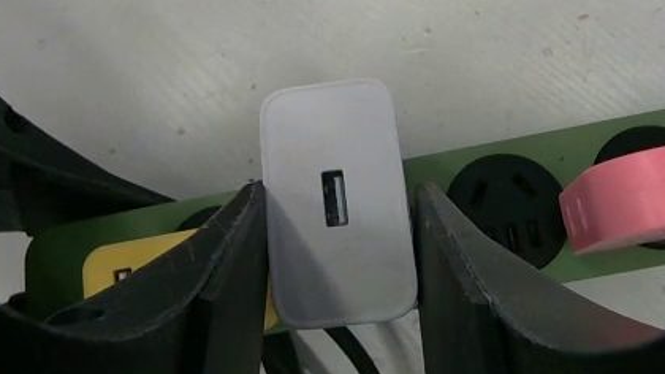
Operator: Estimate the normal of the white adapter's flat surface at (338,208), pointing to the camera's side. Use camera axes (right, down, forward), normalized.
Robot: (-0.05, -0.17, -0.98)
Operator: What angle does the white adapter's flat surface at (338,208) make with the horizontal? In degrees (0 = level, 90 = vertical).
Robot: 19°
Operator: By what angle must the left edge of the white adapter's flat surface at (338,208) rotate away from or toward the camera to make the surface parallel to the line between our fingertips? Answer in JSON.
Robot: {"turn": "toward", "degrees": 1}
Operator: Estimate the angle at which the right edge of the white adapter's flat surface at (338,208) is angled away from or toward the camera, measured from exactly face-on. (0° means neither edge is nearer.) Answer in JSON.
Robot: {"direction": "toward", "degrees": 2}
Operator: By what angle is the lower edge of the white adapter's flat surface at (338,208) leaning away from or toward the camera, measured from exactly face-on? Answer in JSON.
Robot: {"direction": "toward", "degrees": 8}
